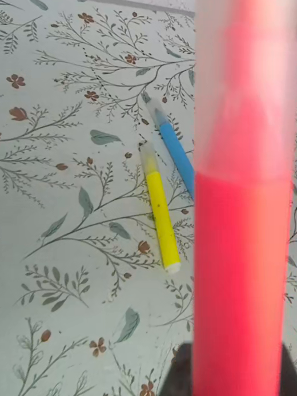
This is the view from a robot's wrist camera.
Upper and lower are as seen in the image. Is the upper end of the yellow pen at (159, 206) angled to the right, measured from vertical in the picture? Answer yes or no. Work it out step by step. Ends: upper (145, 141); lower (174, 272)
Result: No
